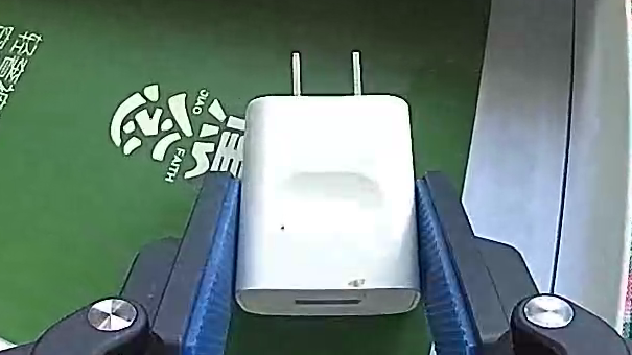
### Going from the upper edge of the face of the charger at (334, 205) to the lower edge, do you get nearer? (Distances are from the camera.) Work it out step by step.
Normal (right, down, forward): (-0.04, -0.41, -0.91)
Result: yep

